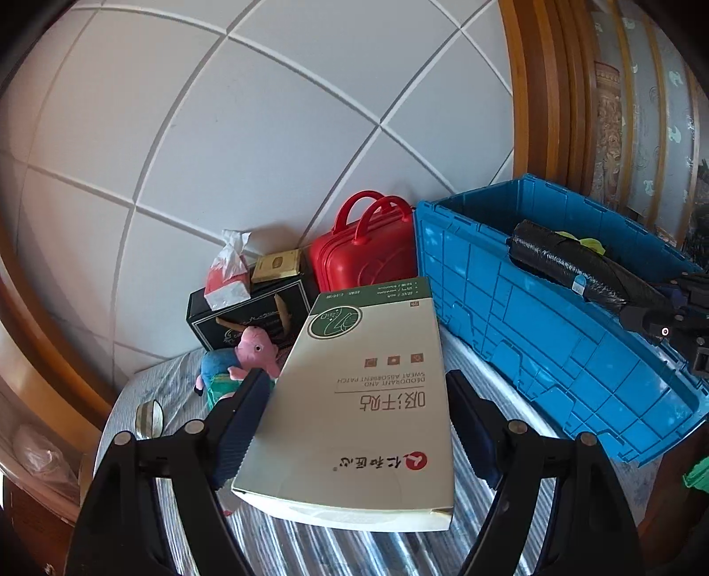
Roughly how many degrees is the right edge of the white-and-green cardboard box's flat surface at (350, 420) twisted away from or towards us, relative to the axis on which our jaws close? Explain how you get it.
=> Normal (right, down, forward): [-0.25, -0.86, -0.45]
Line between the fingertips: [1.00, 0.01, 0.01]
Result: 15° towards.
